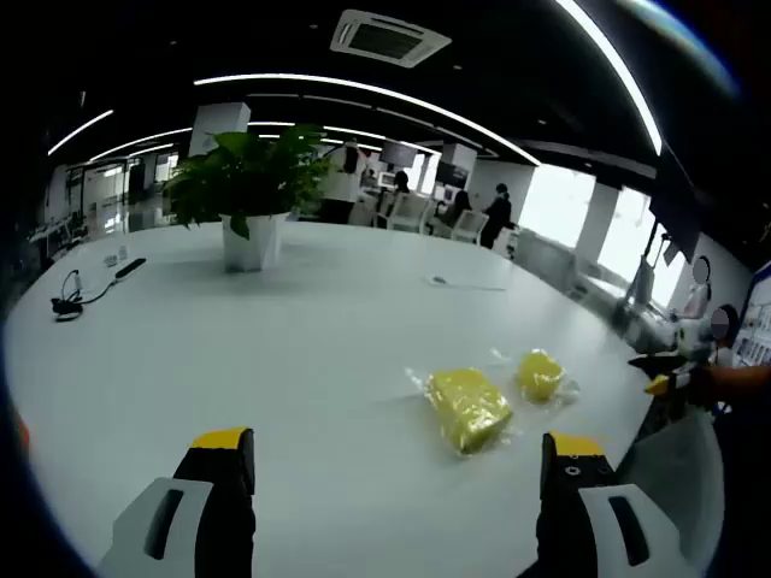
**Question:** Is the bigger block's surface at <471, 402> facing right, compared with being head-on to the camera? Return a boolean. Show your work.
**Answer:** Normal (right, down, forward): x=0.20, y=-0.88, z=-0.43
Result: true

